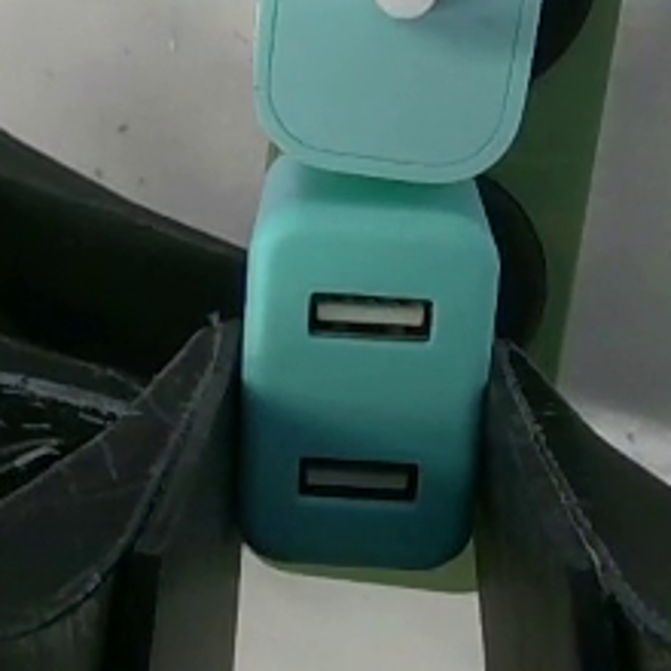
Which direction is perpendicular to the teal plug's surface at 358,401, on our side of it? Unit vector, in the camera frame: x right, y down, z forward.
[-0.02, 0.29, -0.96]
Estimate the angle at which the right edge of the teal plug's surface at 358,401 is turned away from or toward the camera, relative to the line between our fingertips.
away from the camera by 1 deg
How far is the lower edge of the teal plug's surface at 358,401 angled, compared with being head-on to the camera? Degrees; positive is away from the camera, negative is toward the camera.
20
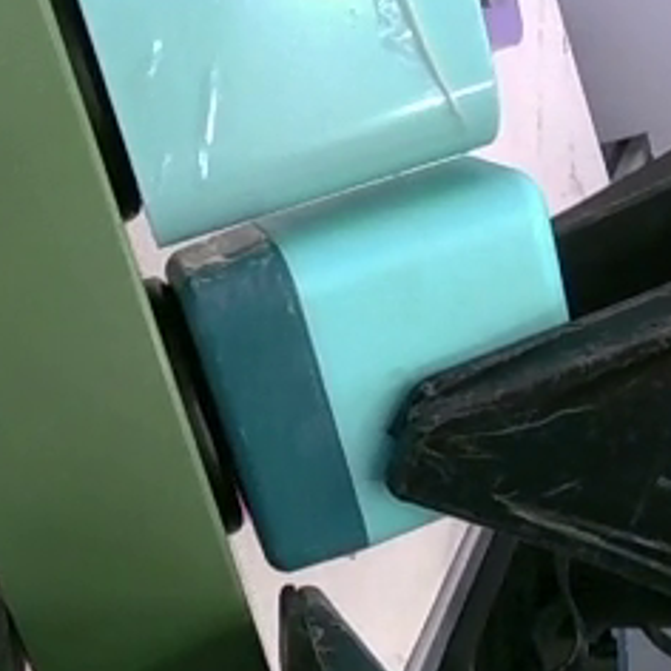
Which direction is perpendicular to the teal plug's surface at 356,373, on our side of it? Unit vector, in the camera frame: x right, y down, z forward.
[0.24, 0.29, -0.93]
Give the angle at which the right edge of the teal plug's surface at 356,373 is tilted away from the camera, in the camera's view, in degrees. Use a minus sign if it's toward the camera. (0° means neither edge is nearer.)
16
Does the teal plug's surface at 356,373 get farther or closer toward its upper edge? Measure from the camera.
closer
